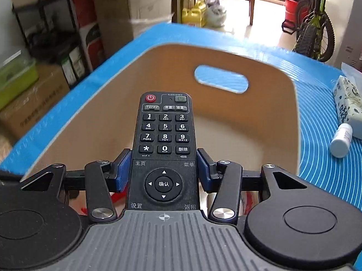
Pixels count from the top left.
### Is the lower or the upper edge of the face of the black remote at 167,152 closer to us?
the lower edge

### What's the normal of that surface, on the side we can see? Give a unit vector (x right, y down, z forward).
(0.06, -0.62, -0.78)

